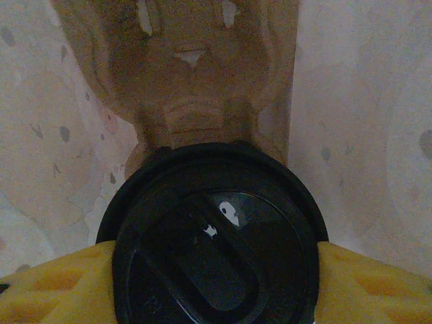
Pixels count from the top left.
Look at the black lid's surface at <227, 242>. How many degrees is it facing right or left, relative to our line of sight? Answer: 8 degrees right
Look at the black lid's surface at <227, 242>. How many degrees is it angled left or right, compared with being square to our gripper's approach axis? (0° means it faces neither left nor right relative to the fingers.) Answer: 6 degrees right
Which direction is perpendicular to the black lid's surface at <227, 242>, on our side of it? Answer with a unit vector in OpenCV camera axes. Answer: (0.09, -0.01, -1.00)
